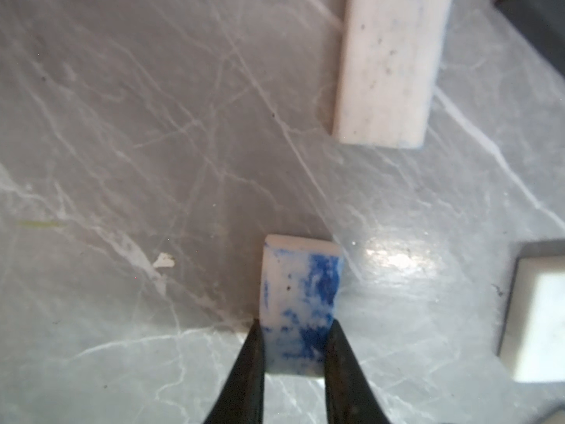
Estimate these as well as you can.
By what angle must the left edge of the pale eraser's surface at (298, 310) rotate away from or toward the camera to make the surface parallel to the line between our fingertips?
Turn it toward the camera by 2 degrees.
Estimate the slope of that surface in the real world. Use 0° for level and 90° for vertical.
7 degrees.
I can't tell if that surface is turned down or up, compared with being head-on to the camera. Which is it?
Down.
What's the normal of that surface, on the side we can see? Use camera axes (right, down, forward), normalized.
[-0.08, 0.27, -0.96]
